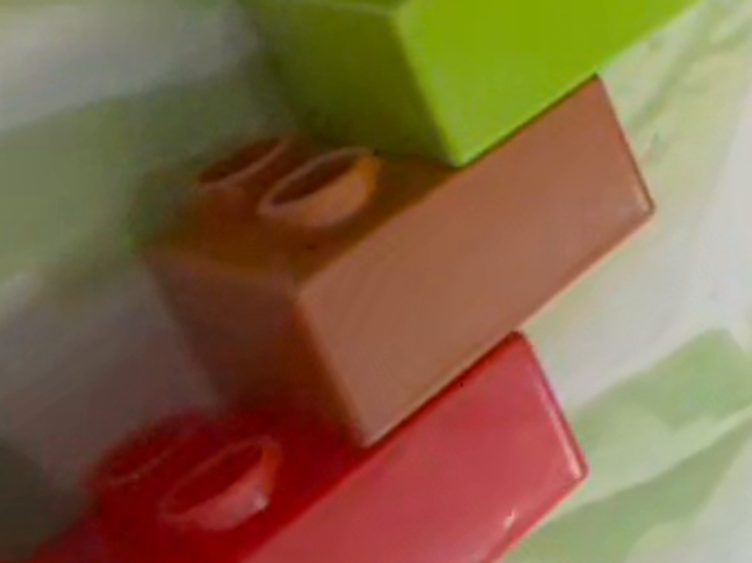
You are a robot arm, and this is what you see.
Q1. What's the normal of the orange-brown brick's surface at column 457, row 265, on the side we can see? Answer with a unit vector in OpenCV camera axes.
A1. (0.45, 0.18, -0.87)

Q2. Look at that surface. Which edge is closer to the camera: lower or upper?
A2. the upper edge

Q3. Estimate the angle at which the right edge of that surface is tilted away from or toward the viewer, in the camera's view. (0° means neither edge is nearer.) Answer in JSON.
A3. {"direction": "away", "degrees": 29}

